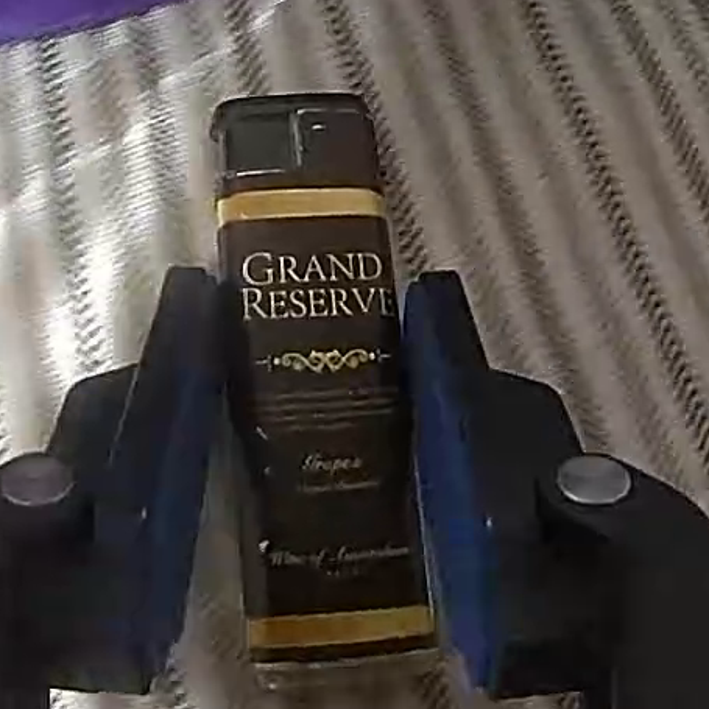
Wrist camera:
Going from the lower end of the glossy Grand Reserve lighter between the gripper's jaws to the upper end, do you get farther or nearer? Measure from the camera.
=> farther
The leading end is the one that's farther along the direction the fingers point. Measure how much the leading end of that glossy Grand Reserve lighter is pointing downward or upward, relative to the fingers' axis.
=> up by 45°
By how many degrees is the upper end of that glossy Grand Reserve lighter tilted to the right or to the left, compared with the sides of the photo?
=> left by 4°
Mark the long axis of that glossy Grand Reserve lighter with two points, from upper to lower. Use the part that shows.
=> (296, 95) and (333, 679)
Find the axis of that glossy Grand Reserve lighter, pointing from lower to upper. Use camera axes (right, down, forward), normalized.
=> x=-0.08, y=-0.98, z=0.19
